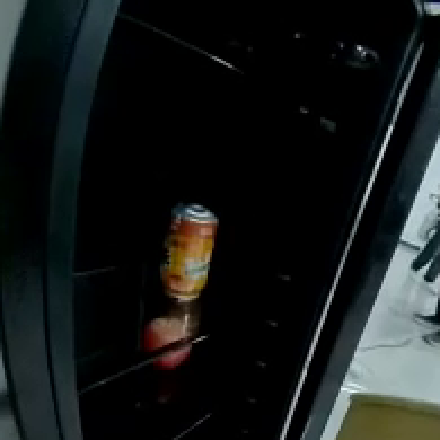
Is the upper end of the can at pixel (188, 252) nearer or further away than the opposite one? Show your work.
Ends: upper (198, 205); lower (179, 299)
Axis, lower to upper (right, down, forward): (0.24, -0.95, -0.19)
Result: nearer

